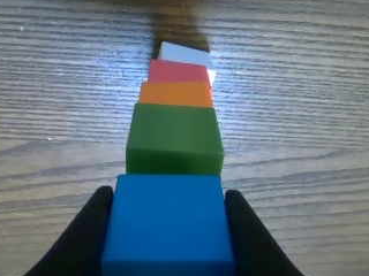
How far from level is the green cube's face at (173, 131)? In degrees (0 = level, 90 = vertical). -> 83 degrees.
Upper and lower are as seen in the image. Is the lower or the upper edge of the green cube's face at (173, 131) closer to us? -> The lower edge.
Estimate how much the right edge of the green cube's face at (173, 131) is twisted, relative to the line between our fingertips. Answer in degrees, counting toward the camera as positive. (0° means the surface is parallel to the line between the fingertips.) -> -2
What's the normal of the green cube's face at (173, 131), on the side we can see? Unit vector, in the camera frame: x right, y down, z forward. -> [0.07, -0.79, -0.61]
